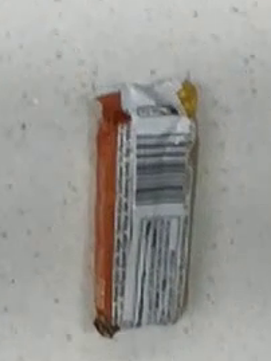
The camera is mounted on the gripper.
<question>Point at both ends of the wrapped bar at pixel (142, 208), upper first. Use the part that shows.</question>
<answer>(149, 79) and (136, 337)</answer>
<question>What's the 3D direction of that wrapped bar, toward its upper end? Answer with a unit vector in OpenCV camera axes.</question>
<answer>[0.05, -0.96, -0.27]</answer>
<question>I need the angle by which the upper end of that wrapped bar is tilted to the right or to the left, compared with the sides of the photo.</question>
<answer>3 deg right</answer>
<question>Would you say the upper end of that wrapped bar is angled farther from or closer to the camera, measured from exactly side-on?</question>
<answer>closer</answer>
